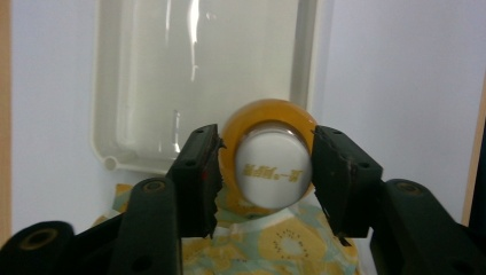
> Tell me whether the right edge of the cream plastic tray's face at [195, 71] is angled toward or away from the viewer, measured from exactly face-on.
toward the viewer
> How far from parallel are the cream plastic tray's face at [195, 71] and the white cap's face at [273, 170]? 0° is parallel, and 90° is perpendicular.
7 degrees
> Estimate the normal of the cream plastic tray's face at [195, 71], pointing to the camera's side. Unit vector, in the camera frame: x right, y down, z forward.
[-0.10, 0.09, -0.99]
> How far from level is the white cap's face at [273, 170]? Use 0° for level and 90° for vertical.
7 degrees
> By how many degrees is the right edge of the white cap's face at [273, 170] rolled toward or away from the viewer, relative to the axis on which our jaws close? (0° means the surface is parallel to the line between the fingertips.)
toward the viewer by 2 degrees
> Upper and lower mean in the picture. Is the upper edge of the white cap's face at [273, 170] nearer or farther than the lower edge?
nearer
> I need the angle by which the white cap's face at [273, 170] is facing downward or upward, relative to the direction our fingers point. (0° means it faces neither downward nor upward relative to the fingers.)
upward by 7 degrees
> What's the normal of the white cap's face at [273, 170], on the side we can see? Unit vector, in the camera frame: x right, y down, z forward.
[-0.03, 0.18, -0.98]
